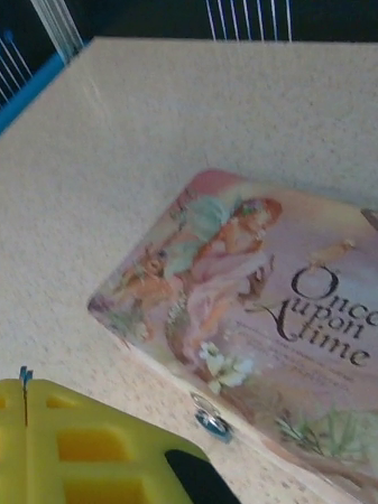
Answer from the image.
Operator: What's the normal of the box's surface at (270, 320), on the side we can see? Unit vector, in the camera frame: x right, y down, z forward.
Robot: [-0.21, -0.56, -0.80]
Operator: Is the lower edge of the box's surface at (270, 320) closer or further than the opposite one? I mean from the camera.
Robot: closer
